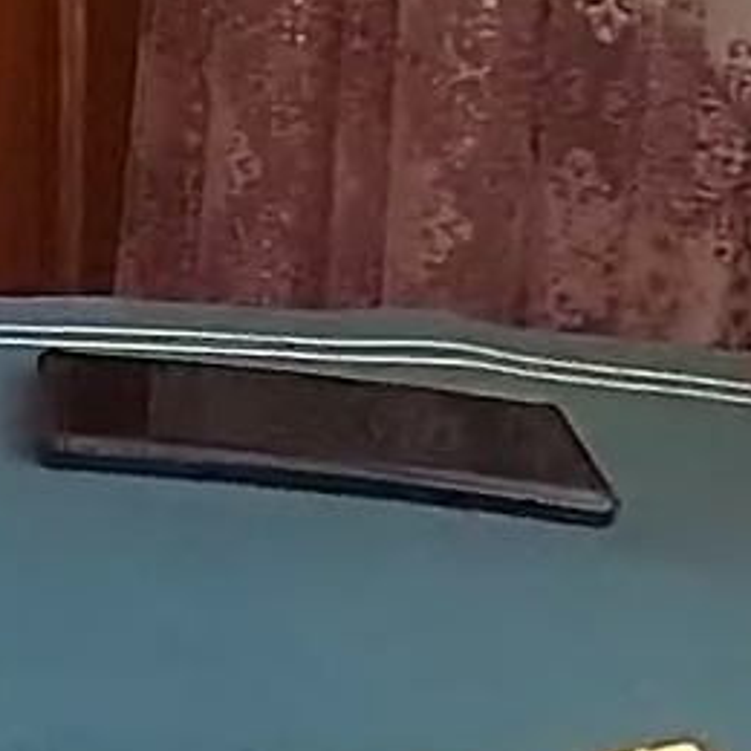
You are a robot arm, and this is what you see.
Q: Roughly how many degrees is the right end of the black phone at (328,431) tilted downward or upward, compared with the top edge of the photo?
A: downward by 7 deg
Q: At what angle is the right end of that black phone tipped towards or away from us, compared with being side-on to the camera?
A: away from us by 10 deg
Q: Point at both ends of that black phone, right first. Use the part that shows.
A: (620,471) and (33,404)
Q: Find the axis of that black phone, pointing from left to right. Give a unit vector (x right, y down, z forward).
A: [0.98, 0.09, 0.20]
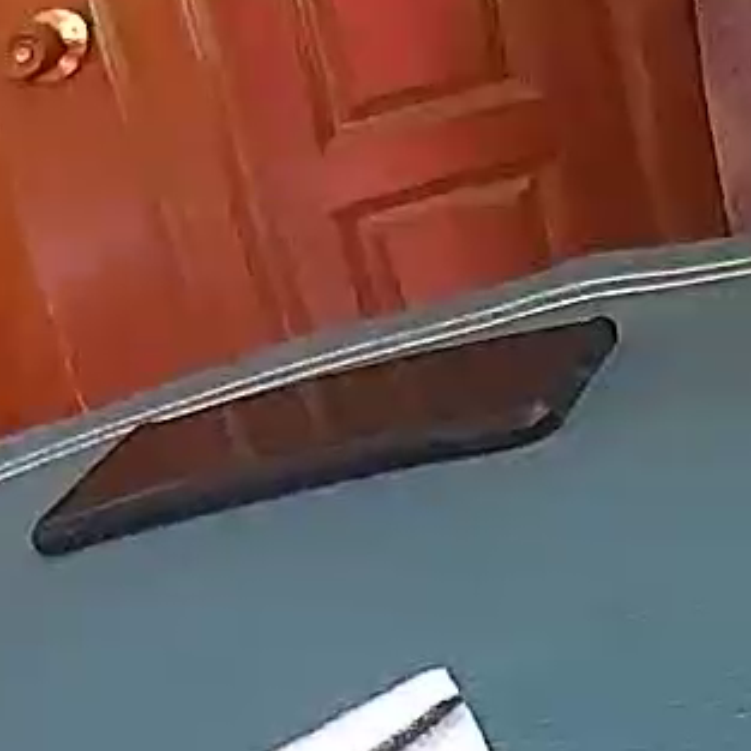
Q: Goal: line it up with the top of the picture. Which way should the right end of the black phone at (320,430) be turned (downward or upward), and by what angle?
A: turn it downward by 14 deg
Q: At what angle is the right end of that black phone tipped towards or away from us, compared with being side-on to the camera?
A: towards us by 27 deg
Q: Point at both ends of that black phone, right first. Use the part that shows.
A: (621,366) and (26,517)
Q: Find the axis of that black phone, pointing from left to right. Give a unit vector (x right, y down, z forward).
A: [0.89, -0.19, -0.41]
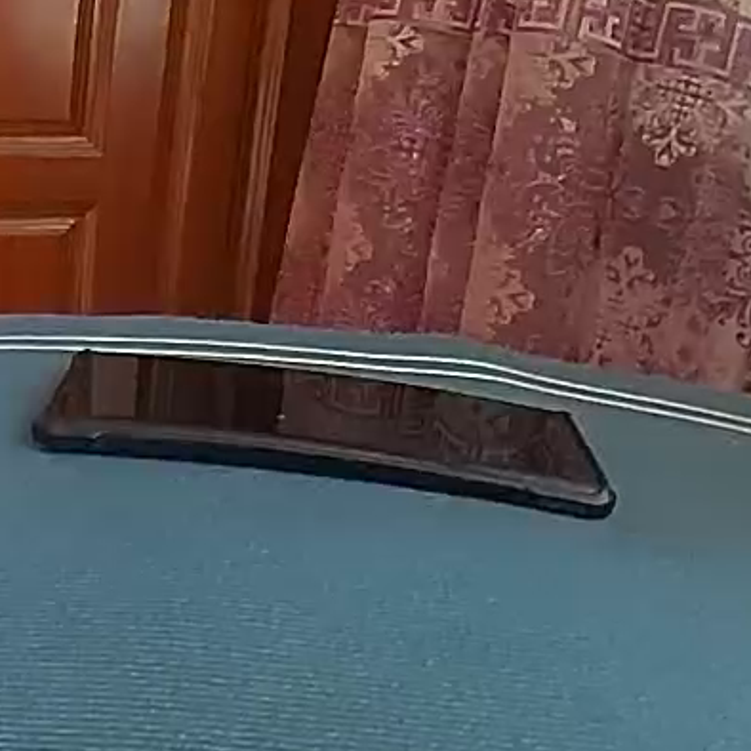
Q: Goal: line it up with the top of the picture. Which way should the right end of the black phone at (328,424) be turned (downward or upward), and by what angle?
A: turn it upward by 8 deg
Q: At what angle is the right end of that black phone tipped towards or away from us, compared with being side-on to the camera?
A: away from us by 4 deg
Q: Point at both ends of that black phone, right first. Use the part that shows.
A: (619,478) and (35,395)
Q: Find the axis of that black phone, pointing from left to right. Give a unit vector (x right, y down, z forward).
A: [0.98, 0.16, 0.09]
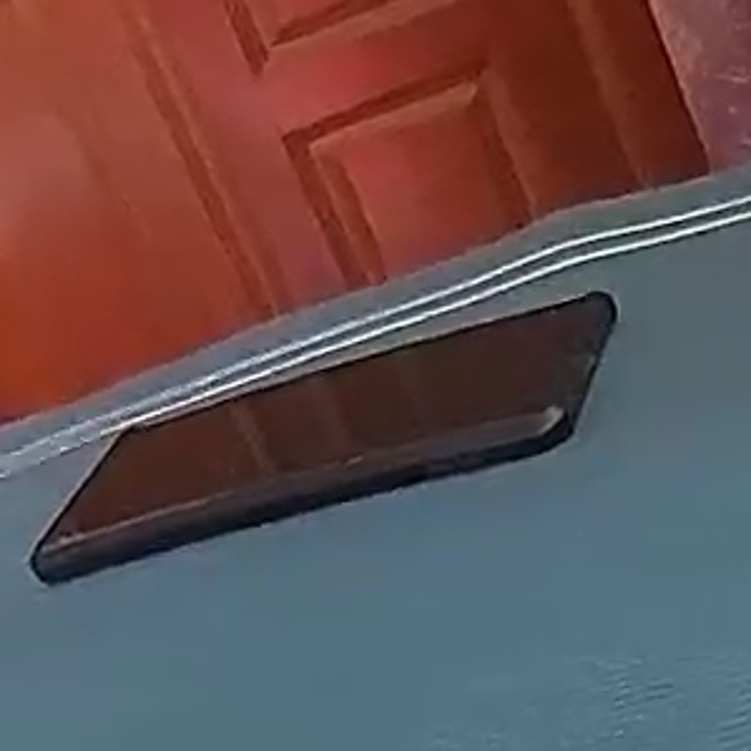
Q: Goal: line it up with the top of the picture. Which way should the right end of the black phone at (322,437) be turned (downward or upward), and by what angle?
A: turn it downward by 17 deg
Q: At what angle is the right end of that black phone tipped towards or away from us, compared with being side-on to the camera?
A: towards us by 28 deg
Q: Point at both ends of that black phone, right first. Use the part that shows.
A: (626,354) and (21,533)
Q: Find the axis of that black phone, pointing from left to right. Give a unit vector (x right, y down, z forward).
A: [0.88, -0.26, -0.41]
